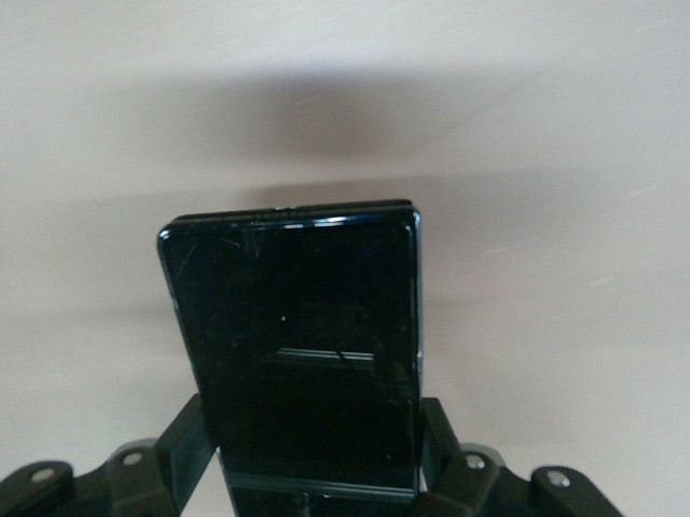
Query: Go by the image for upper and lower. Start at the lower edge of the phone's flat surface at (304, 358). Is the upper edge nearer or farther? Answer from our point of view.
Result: nearer
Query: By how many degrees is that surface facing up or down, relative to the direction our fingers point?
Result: 15 deg down
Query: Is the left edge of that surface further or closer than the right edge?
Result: further
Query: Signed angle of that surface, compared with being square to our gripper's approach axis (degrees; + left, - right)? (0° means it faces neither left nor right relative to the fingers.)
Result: 5
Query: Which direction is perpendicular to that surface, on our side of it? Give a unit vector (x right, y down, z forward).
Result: [-0.08, 0.37, -0.93]
